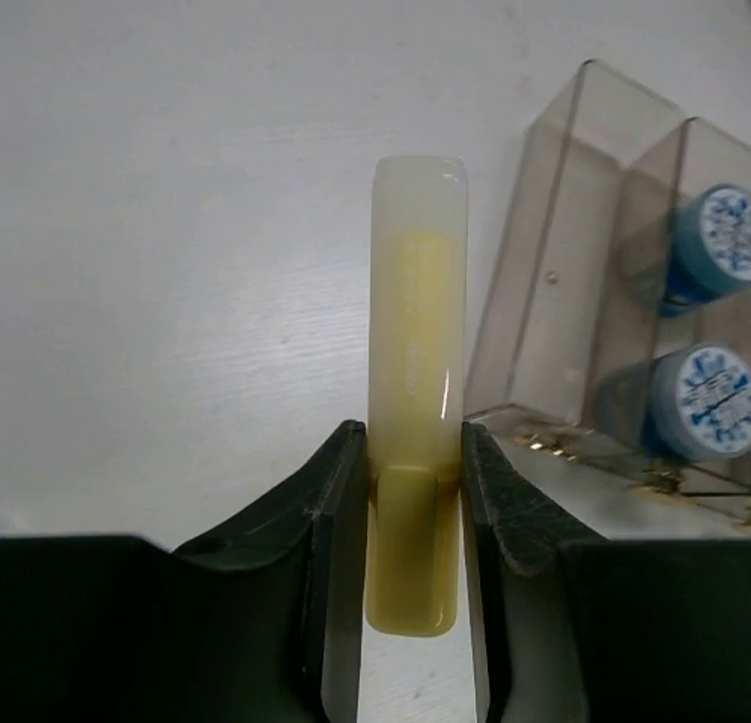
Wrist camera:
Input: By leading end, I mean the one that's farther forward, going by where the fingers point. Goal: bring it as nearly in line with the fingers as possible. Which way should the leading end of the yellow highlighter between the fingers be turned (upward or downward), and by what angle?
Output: Turn it down by 36 degrees
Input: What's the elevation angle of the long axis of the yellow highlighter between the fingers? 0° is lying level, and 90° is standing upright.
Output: 10 degrees
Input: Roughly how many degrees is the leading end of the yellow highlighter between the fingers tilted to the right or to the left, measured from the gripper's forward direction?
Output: Right by 1 degree
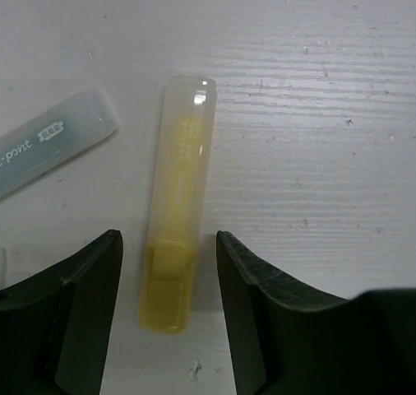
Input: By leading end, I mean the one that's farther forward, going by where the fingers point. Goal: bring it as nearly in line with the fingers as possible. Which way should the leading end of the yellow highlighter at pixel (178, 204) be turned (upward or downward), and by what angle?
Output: Turn it down by 38 degrees
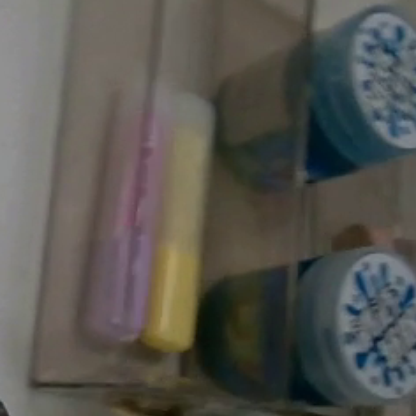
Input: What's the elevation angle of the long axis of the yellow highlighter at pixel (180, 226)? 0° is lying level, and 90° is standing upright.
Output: 2 degrees
